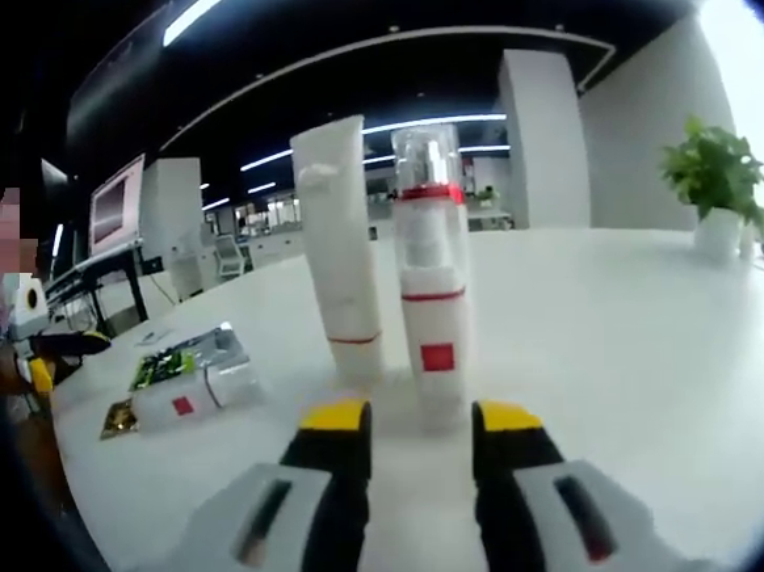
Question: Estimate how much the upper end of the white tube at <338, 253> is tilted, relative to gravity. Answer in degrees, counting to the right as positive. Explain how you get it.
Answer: Ends: upper <323, 119>; lower <365, 385>
Axis, lower to upper (right, down, forward): x=-0.15, y=-0.96, z=-0.22
Up: x=-0.14, y=-0.95, z=-0.27
Result: 0

